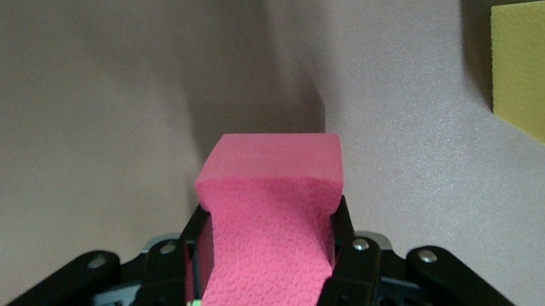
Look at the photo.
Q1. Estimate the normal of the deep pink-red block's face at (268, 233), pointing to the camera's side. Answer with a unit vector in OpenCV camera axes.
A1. x=-0.11, y=0.28, z=-0.95

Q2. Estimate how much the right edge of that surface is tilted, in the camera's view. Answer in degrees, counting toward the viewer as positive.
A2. 7

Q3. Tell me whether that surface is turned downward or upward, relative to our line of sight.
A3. down

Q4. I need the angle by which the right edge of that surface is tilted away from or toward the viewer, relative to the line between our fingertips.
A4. toward by 3 deg

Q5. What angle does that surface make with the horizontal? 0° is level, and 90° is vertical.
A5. 4 deg

